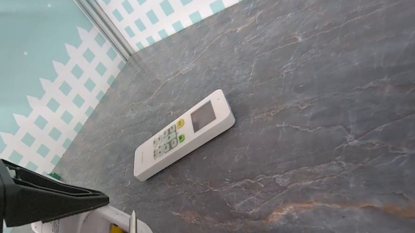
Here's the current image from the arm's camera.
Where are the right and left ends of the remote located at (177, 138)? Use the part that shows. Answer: (229, 102) and (131, 170)
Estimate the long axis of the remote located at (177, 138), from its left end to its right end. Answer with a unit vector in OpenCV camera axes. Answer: x=0.84, y=-0.53, z=-0.14
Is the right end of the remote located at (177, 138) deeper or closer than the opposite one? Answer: closer
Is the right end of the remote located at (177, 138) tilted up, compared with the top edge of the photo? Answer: yep
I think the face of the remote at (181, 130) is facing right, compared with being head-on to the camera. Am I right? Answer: nope
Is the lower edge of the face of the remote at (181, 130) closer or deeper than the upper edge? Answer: closer
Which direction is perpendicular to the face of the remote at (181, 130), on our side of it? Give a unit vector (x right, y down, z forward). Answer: x=-0.51, y=-0.66, z=-0.55
